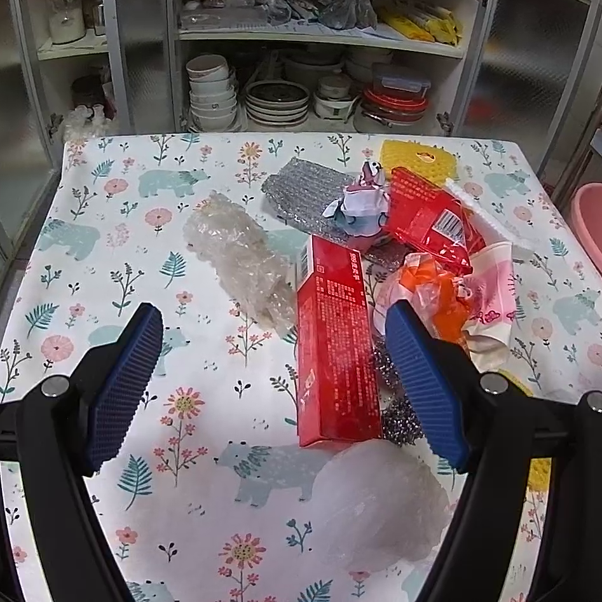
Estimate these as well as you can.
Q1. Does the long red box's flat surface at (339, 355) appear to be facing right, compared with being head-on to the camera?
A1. Yes

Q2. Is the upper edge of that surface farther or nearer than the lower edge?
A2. Farther

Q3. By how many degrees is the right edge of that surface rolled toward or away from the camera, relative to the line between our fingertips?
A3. Away from the camera by 20 deg

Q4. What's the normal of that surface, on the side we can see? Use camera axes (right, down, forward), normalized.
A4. (0.39, -0.54, -0.75)

